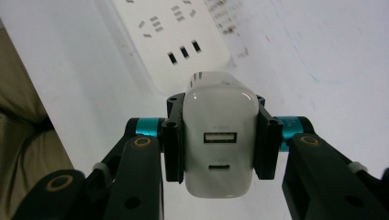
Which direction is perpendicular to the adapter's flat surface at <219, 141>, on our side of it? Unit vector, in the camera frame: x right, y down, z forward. [0.01, 0.27, -0.96]
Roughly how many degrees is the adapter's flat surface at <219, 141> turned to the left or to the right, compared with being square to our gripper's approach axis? 0°
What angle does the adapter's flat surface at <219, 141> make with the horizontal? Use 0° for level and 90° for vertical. 17°
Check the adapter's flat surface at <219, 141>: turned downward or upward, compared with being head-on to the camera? downward
